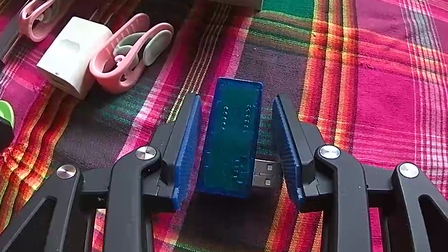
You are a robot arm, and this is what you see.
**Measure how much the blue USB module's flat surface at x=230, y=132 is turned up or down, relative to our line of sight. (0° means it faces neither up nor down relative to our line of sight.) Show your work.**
Normal (right, down, forward): [-0.06, -0.24, -0.97]
Result: up by 13 deg

